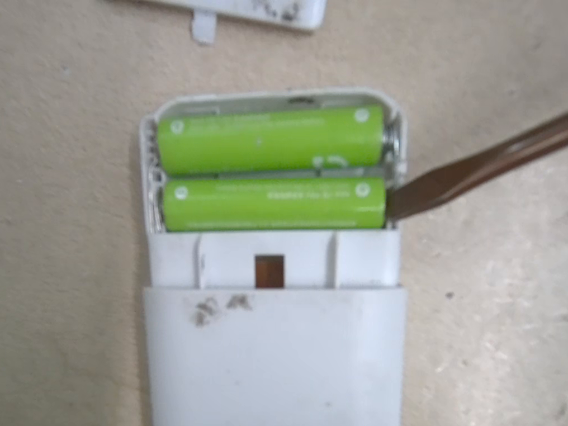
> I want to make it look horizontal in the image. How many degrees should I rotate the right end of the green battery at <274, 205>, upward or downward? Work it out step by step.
Ends: right <386, 204>; left <162, 205>
Result: 0 degrees
